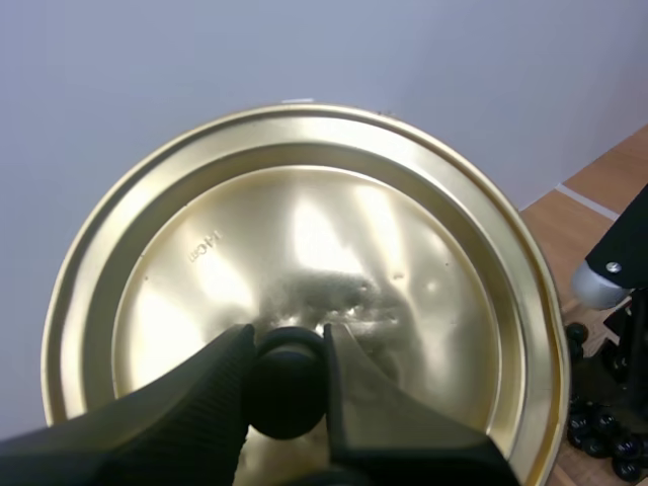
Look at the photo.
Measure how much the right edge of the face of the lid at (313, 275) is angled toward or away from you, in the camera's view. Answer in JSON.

{"direction": "toward", "degrees": 6}

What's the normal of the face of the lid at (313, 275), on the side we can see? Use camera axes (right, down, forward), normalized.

x=-0.07, y=-0.01, z=-1.00

